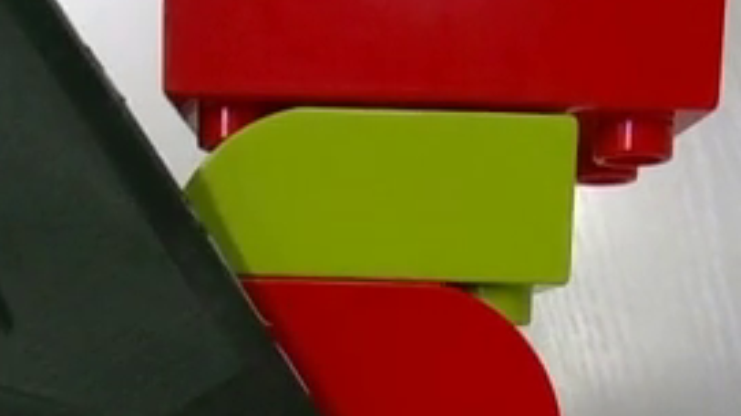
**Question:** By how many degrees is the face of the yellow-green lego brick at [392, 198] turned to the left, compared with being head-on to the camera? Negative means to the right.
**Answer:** -3

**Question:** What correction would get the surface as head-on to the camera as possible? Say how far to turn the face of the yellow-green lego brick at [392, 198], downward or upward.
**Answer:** turn it down by 5°

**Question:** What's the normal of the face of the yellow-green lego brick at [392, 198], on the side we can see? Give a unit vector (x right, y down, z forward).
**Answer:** [0.03, -0.07, -1.00]

